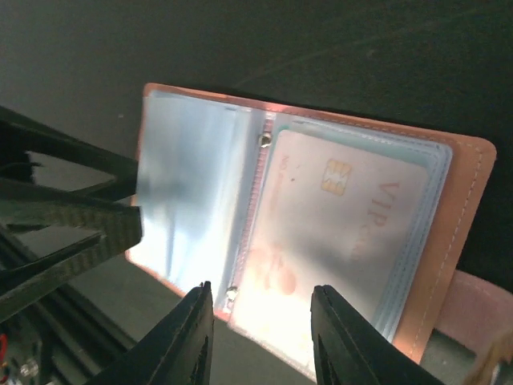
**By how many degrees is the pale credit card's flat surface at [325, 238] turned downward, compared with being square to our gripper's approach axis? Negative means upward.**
-21

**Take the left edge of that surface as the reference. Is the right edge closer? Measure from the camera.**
Yep

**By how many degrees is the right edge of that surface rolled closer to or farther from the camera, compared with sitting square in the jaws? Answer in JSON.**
{"direction": "closer", "degrees": 33}

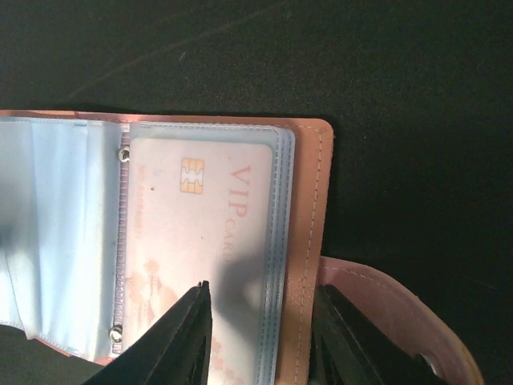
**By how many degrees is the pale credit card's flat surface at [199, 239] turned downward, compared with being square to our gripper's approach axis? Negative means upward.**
-23

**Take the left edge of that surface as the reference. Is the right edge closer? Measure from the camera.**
Yep

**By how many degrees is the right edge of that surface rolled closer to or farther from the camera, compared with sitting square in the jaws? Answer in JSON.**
{"direction": "closer", "degrees": 21}

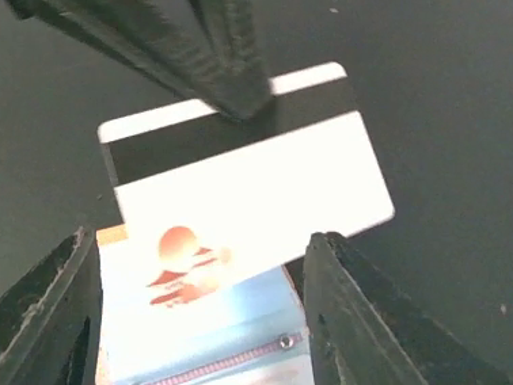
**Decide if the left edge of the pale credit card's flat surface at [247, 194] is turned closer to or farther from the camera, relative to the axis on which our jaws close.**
Closer

